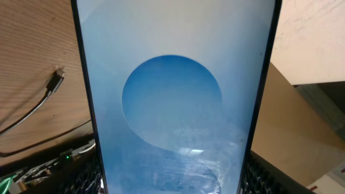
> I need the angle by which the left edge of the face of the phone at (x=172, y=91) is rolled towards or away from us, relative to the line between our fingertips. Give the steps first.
Normal (right, down, forward): (-0.07, 0.35, -0.93)
Line between the fingertips: (1.00, 0.01, -0.01)
Result: 3 degrees away from us.
